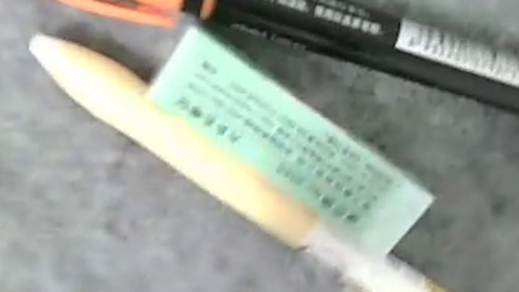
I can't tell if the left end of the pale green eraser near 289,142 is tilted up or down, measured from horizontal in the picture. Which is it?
Up.
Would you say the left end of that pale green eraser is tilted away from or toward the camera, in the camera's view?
Toward the camera.
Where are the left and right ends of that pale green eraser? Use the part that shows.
168,58 and 412,227
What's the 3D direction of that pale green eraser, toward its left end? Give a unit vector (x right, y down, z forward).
(-0.81, -0.55, -0.22)
